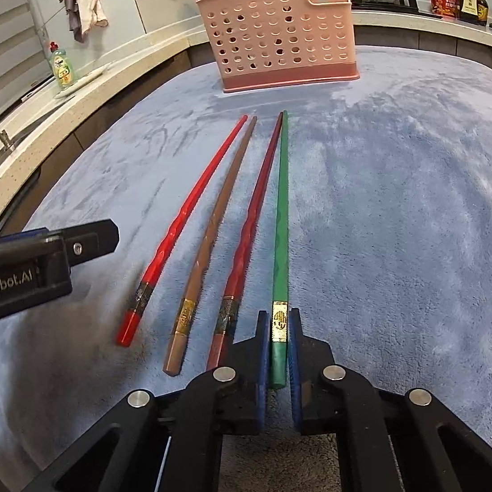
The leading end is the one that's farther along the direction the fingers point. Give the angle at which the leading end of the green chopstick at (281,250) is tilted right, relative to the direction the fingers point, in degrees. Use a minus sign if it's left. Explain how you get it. Ends: upper (284,110); lower (278,389)
Axis, lower to upper (right, down, forward): (0.10, -0.77, 0.63)
Fingers: (0.12, -0.24, 0.96)
Result: 1
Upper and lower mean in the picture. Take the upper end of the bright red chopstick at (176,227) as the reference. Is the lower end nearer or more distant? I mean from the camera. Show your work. Ends: lower (121,346); upper (246,115)
Axis, upper to lower (right, down, forward): (-0.28, 0.79, -0.55)
Result: nearer
